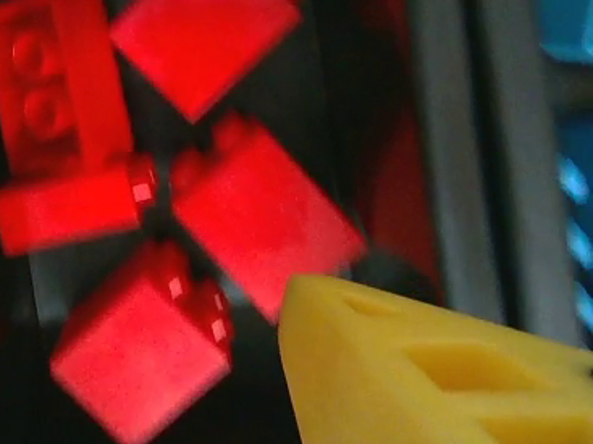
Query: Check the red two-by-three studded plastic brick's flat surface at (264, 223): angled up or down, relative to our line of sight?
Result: down
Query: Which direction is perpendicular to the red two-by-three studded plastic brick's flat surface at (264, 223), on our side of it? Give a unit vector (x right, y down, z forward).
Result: [0.14, 0.27, -0.95]
